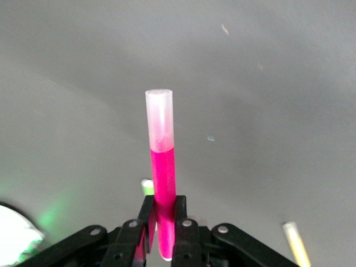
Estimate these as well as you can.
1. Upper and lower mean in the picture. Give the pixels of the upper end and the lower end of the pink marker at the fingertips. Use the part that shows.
column 159, row 89 and column 167, row 260
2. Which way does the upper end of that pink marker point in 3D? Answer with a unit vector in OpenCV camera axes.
x=-0.02, y=-0.93, z=-0.38
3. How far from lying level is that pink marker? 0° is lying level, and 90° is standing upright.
11°.
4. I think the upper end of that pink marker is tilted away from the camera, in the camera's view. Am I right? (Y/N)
N
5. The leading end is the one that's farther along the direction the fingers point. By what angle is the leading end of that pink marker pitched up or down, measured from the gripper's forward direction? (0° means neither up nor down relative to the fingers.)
Down by 72°.
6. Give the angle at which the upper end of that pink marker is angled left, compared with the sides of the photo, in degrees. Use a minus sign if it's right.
3
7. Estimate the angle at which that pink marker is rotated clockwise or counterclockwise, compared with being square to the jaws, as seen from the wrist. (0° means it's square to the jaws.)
0°.
